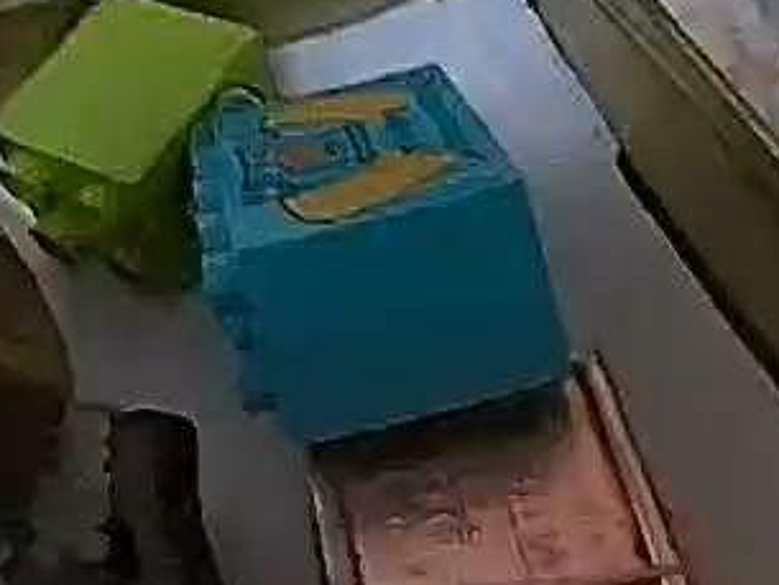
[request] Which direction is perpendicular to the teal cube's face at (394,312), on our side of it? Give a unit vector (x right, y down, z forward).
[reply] (0.24, 0.34, -0.91)
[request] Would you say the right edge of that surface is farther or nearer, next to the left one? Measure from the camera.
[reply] farther
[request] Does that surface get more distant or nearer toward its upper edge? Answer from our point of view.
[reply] nearer
